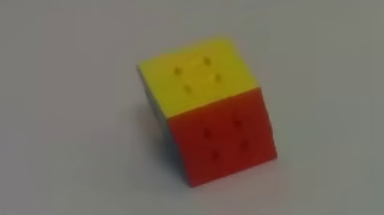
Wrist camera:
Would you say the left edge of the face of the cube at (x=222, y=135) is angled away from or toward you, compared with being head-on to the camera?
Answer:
Toward
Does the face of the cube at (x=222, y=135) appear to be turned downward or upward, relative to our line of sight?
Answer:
Down
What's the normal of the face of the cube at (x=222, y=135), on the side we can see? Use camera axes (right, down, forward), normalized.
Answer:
[0.26, 0.54, -0.80]
